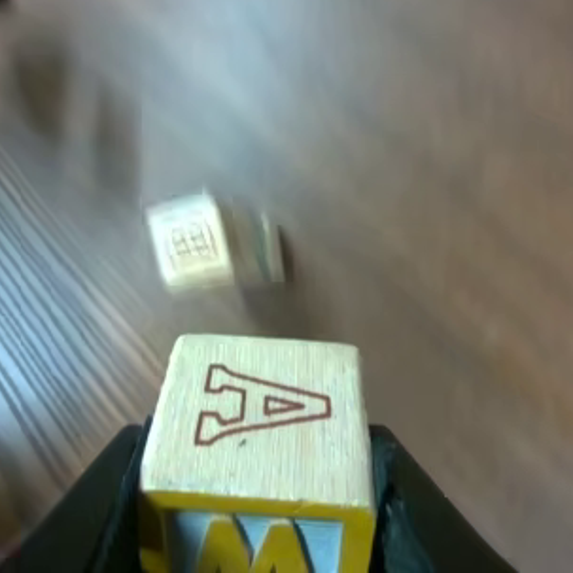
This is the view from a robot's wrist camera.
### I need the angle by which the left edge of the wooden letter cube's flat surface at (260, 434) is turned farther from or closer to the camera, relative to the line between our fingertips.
0°

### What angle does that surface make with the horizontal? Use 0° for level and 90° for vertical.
51°

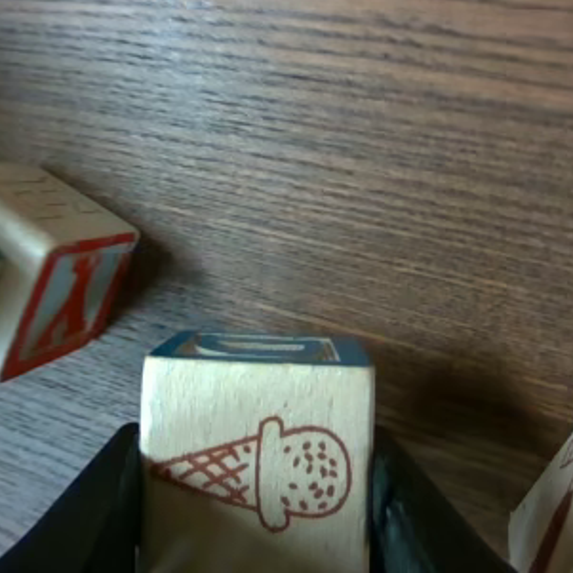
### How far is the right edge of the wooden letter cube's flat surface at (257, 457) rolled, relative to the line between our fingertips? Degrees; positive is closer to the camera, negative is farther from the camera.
5

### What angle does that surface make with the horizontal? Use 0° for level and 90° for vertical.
18°

